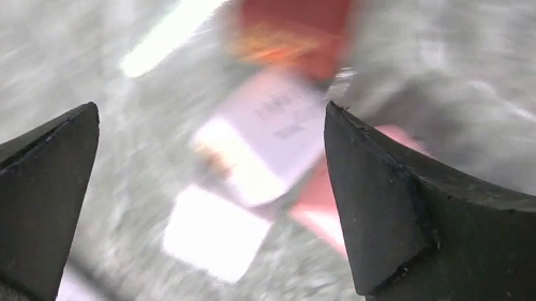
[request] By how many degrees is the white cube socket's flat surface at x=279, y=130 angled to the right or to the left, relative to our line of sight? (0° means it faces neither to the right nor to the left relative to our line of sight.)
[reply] 15° to the right
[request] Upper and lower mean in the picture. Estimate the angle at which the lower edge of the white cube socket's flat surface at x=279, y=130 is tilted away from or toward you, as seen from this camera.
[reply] 6° toward me
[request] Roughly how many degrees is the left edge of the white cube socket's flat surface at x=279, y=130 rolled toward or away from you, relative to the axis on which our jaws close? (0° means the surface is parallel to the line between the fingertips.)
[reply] 8° toward me
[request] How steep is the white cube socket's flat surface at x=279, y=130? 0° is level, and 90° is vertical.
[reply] 45°
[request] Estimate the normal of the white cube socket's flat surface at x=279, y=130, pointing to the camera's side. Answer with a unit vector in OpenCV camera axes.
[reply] x=0.23, y=-0.05, z=-0.97
